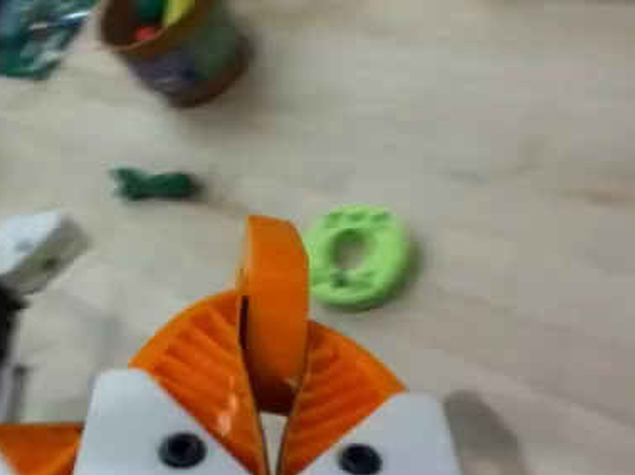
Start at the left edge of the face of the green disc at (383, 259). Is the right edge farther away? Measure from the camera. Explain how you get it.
Normal (right, down, forward): x=-0.40, y=-0.51, z=-0.76
Result: No

